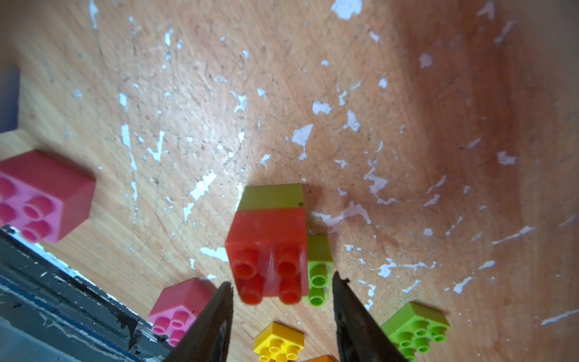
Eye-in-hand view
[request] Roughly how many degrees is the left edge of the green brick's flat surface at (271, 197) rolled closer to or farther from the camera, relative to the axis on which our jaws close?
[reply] Farther from the camera by 4°.
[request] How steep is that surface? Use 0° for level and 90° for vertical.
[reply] 89°.
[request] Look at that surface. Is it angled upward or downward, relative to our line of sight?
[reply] Upward.
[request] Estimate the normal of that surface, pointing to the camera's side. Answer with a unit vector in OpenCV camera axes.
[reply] (-0.06, -0.86, -0.51)
